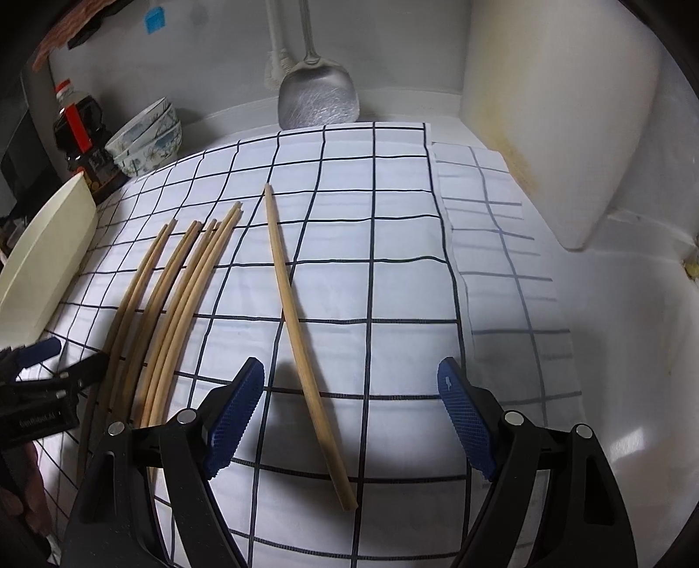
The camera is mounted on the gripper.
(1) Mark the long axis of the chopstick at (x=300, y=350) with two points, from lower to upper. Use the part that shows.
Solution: (x=350, y=510) and (x=266, y=183)
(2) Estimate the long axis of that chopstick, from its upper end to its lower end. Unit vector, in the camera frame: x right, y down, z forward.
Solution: (0.31, 0.76, -0.57)
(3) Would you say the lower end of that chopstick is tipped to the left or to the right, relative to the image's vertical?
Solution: to the right
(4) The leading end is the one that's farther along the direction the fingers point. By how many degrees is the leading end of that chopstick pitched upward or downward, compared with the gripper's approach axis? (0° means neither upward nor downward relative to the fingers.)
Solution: 41° upward
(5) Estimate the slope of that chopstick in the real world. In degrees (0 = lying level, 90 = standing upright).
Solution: 0°
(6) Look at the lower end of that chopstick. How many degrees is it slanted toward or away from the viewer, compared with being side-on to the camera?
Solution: 39° toward the viewer
